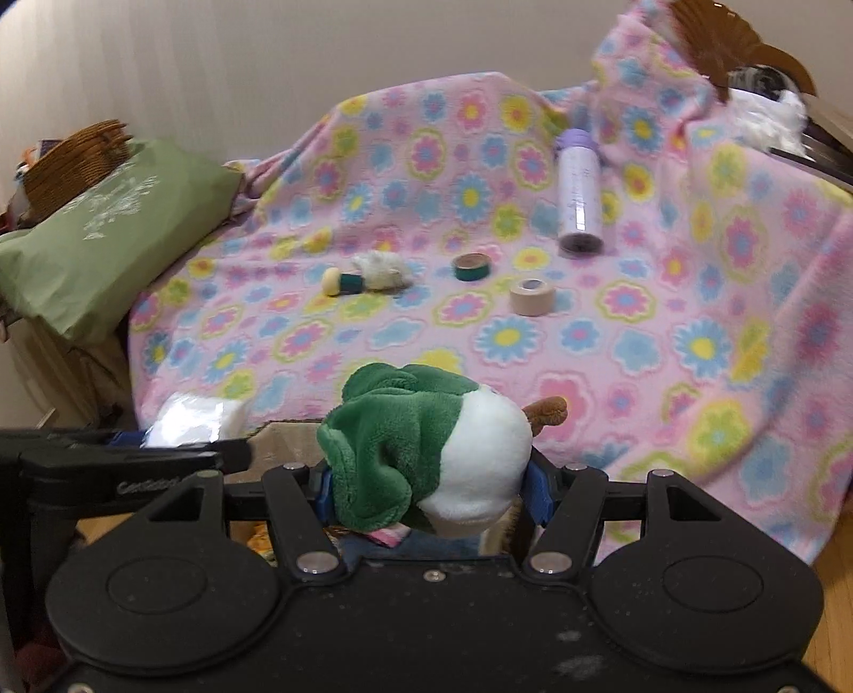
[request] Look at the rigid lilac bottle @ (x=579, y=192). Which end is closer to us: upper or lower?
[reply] Lower
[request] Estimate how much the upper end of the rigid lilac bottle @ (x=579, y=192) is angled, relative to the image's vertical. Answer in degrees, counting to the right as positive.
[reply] -2
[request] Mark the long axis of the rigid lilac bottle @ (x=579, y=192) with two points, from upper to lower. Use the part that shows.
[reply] (x=575, y=129) and (x=580, y=255)
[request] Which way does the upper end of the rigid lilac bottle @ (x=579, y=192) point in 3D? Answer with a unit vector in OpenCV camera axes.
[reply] x=0.13, y=-0.97, z=0.20
